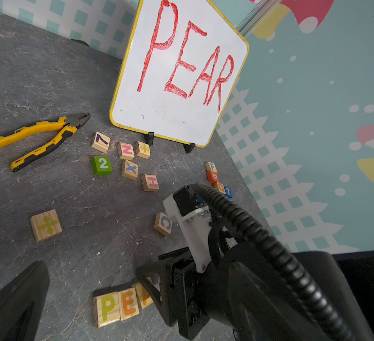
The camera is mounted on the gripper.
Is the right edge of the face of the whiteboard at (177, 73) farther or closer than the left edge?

Farther.

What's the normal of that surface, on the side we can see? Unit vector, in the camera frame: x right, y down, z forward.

x=0.70, y=0.44, z=-0.57

